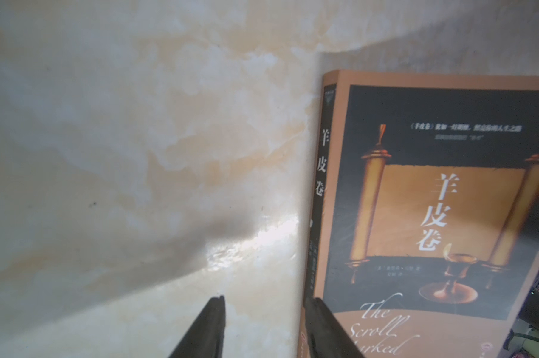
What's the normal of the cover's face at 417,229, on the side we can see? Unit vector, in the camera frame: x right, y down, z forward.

[0.11, 0.29, -0.95]

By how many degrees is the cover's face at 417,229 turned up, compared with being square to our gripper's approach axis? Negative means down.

8

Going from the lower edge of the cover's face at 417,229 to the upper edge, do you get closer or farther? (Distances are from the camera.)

Closer.

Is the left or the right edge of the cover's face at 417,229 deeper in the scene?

Right.

